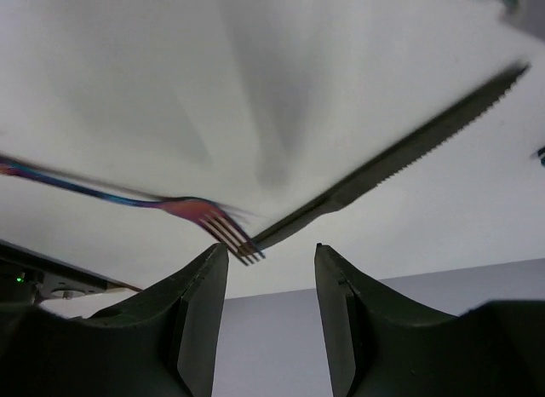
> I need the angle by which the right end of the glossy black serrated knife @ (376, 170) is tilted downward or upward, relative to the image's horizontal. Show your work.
Ends: right (531, 69); left (257, 247)
Result: 33° up
